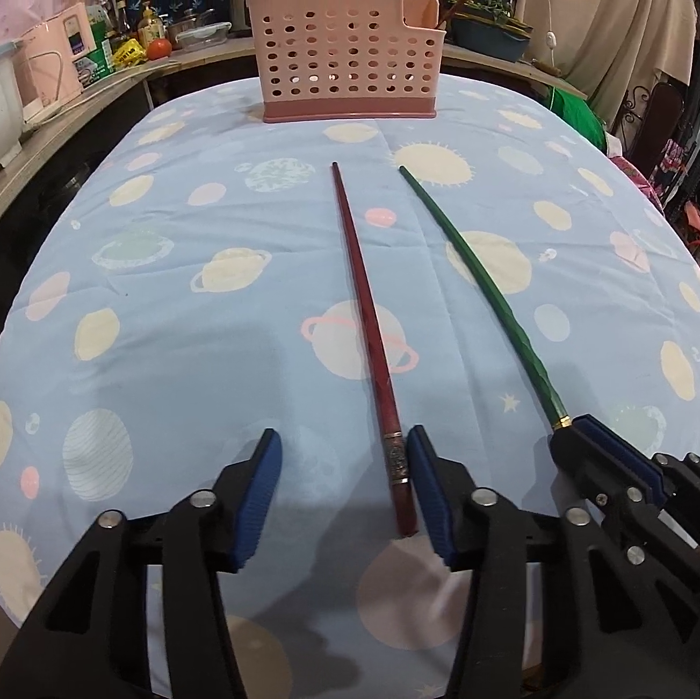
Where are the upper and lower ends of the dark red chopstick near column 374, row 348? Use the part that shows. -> column 333, row 162 and column 408, row 536
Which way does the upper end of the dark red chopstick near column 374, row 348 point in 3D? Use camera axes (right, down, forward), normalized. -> [-0.14, -0.87, 0.47]
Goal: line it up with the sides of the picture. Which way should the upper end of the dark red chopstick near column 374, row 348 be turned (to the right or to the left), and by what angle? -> Turn it 11° to the right.
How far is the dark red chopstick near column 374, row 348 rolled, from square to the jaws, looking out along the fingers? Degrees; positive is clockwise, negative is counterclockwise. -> -10
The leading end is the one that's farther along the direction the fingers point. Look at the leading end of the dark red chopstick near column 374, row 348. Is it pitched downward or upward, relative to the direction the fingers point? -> Upward.
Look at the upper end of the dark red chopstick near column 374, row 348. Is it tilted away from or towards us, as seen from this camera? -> Away from us.
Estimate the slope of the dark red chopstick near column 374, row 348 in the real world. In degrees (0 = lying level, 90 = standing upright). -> 0°.
